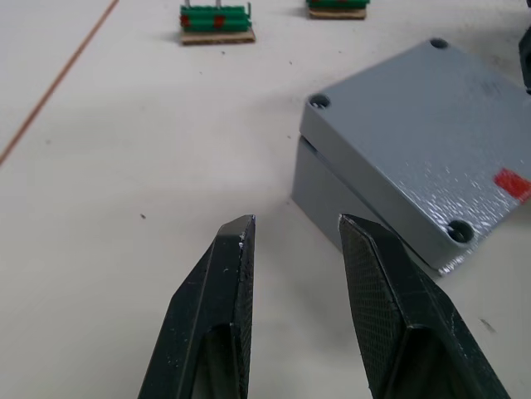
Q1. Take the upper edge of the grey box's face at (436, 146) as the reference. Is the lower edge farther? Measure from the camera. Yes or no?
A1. No.

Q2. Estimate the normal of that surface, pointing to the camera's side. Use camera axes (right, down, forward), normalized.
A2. x=0.06, y=-0.51, z=-0.86

